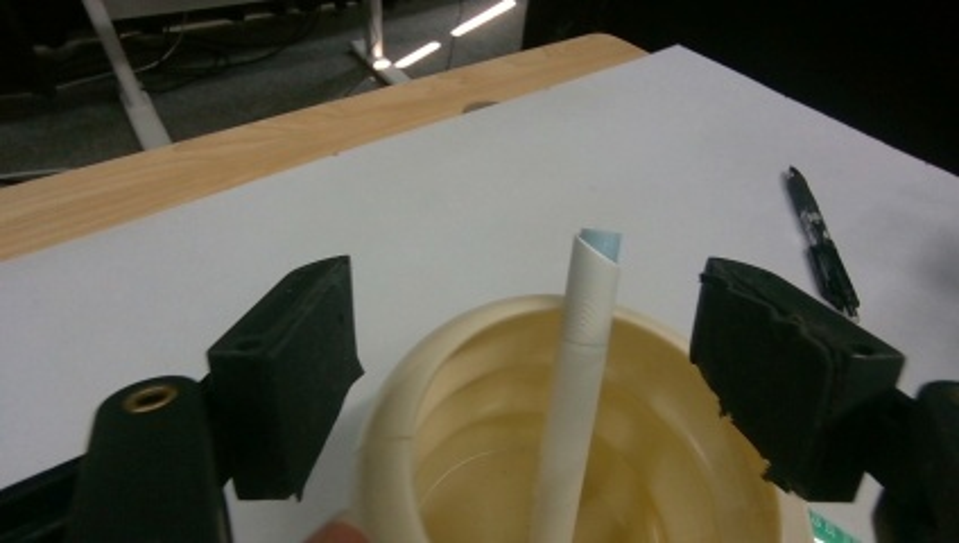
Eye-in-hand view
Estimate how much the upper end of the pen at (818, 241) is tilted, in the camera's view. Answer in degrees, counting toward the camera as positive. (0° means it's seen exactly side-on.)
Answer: -46
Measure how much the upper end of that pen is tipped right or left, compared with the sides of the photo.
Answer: 21° left
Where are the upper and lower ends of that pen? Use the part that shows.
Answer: (790, 167) and (848, 319)
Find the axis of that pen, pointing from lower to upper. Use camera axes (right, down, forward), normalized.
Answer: [0.21, -0.71, 0.68]
